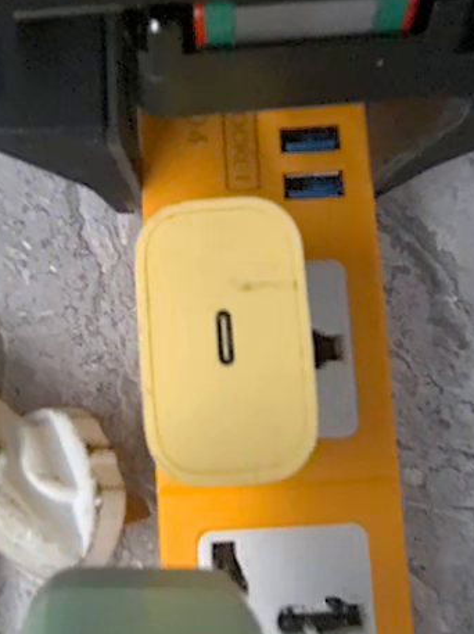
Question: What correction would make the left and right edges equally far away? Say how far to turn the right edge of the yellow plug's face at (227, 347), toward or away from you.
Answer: Turn it toward me by 4°

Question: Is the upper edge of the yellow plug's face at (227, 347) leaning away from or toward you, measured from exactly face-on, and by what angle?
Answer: Away by 3°

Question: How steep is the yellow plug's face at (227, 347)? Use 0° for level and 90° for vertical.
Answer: 4°

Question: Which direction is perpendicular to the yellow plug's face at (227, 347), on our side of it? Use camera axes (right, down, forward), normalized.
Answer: [0.08, -0.08, -0.99]

